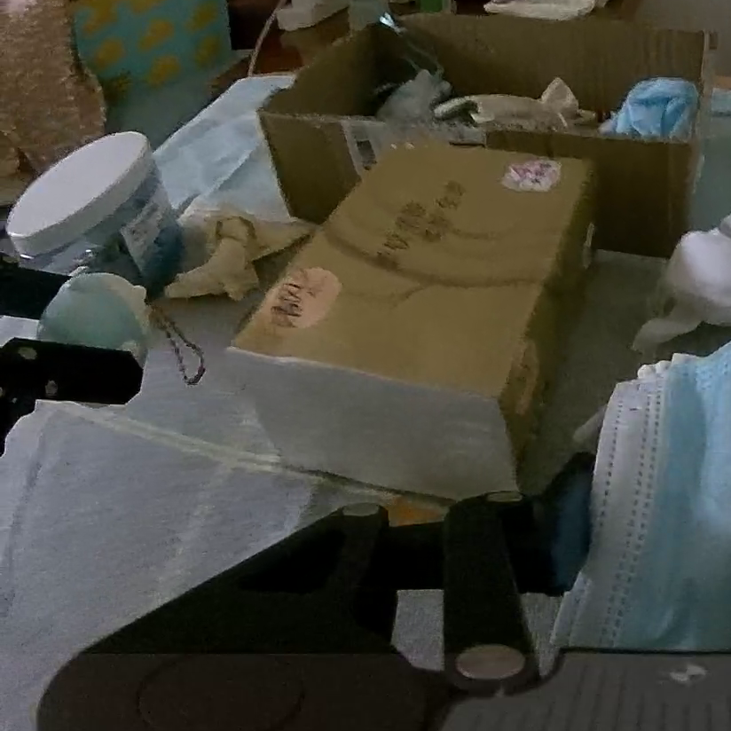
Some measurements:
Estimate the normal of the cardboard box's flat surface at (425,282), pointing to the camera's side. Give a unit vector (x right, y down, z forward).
(-0.24, -0.67, -0.70)
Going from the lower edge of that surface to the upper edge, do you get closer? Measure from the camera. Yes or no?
No.
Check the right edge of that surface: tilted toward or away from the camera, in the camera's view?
Toward the camera.
